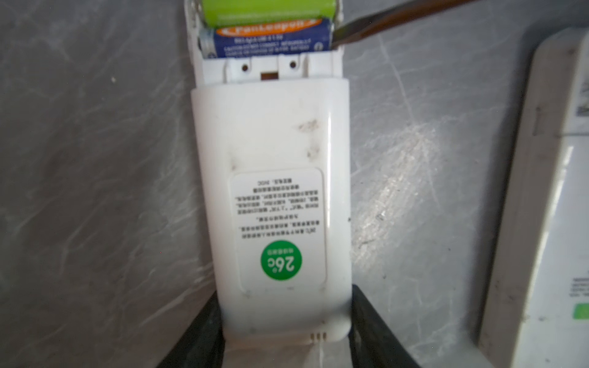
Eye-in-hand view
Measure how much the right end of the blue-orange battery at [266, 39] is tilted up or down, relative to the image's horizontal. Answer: 6 degrees up
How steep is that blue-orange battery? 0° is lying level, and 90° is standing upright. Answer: 0 degrees
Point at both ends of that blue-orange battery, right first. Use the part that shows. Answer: [332, 33] and [199, 46]
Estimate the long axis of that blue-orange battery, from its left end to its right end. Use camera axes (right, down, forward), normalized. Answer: (1.00, -0.09, 0.03)
